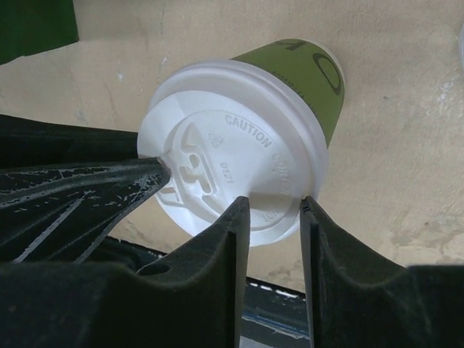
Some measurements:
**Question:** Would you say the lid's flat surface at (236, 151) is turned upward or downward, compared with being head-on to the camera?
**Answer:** downward

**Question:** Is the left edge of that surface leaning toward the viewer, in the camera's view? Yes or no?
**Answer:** no

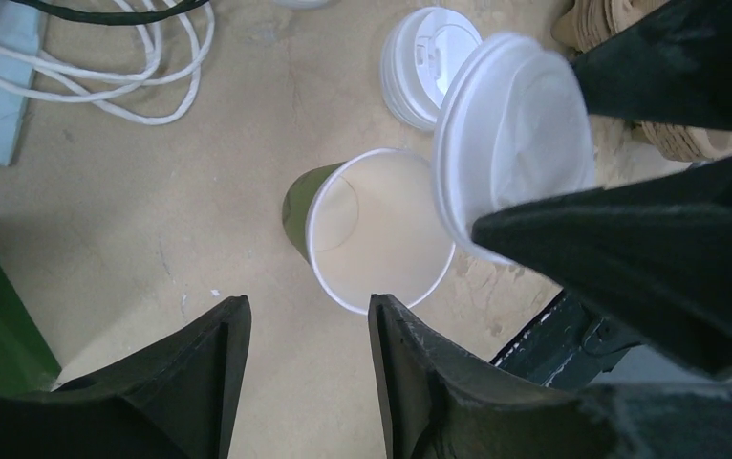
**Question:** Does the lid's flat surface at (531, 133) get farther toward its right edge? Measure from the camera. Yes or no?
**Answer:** yes

